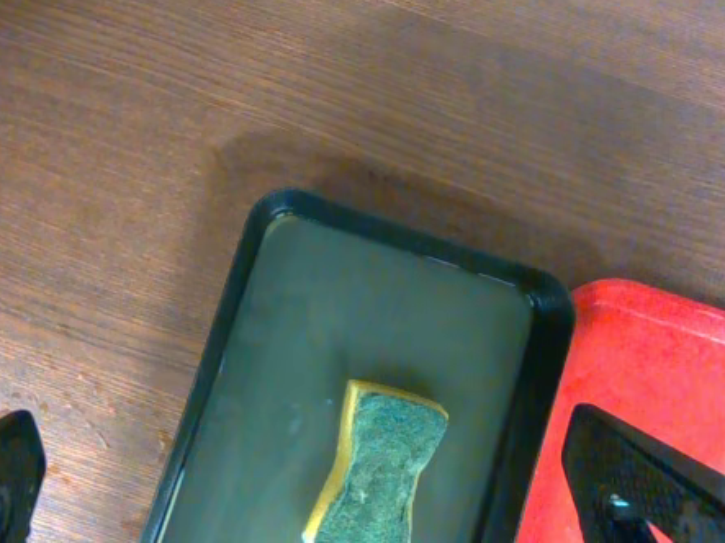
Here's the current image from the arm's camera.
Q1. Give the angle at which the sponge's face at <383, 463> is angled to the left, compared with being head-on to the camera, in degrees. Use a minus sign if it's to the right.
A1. -13

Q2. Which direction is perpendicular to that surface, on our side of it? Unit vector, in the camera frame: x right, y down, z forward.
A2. (0.19, -0.09, -0.98)

